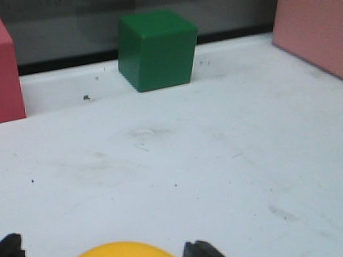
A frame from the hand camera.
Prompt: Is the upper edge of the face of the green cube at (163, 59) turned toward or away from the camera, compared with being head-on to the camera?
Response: Toward.

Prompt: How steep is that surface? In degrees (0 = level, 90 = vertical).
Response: 90 deg.

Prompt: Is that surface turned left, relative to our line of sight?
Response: No.

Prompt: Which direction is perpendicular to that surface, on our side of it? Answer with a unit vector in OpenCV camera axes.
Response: x=0.43, y=0.53, z=-0.73

